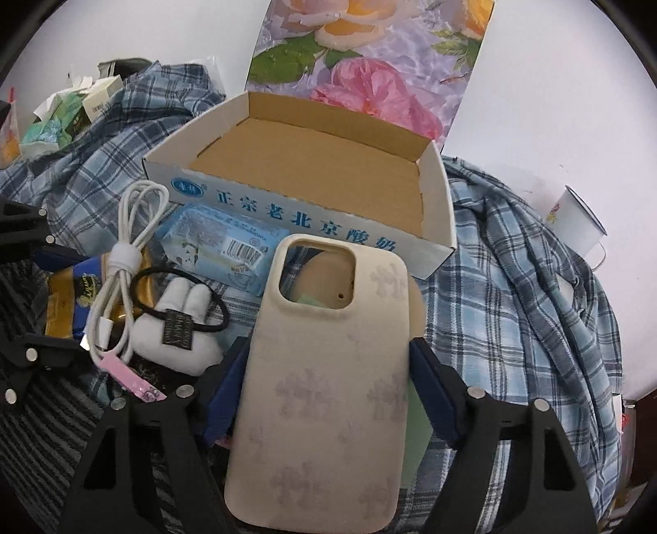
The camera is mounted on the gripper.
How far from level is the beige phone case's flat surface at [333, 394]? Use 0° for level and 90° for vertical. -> 4 degrees
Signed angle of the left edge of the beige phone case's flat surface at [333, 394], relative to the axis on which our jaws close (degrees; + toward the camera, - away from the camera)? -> 8
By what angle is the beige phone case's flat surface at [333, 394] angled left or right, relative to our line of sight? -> Right by 9 degrees
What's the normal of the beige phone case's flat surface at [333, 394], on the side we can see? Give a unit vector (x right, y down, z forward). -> (0.14, -0.53, -0.84)
